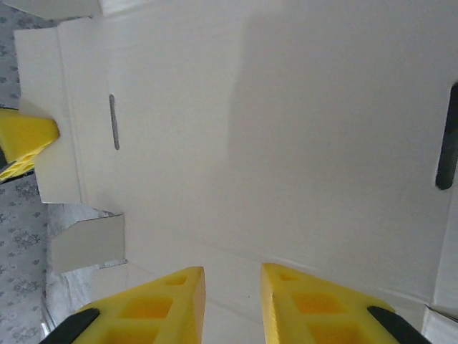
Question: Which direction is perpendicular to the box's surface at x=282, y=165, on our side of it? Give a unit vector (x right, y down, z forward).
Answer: [-0.59, 0.15, -0.79]

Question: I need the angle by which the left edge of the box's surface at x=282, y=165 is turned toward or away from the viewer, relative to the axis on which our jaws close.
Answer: Away from the viewer by 36°.

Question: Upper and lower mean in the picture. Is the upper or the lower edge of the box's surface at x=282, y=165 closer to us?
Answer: The upper edge.

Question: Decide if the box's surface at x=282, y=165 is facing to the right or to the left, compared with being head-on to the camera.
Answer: To the left.

